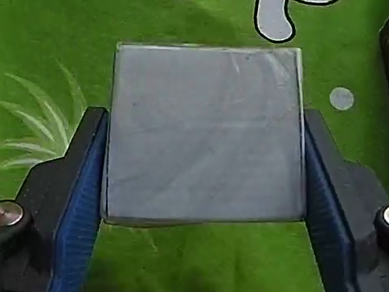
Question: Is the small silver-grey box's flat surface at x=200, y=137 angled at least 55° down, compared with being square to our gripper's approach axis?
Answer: no

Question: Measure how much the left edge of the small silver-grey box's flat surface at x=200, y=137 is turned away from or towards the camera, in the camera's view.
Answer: towards the camera by 2°

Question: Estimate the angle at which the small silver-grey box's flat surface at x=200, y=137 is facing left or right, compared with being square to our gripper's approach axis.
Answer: right by 2°

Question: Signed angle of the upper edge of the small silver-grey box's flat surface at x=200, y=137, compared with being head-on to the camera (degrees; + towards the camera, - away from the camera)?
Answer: -8

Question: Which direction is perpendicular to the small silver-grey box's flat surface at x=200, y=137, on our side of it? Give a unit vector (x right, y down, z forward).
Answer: [0.03, -0.12, -0.99]

